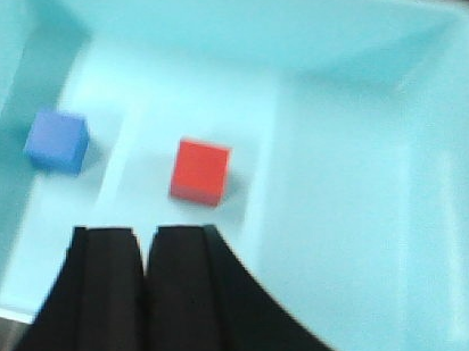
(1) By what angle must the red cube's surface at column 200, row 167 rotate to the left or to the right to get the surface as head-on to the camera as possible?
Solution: turn it left by 5°
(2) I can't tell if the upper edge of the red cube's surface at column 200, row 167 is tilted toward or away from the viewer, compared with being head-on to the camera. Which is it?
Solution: away
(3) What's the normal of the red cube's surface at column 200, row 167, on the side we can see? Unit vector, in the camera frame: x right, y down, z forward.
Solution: x=0.15, y=-0.16, z=-0.98
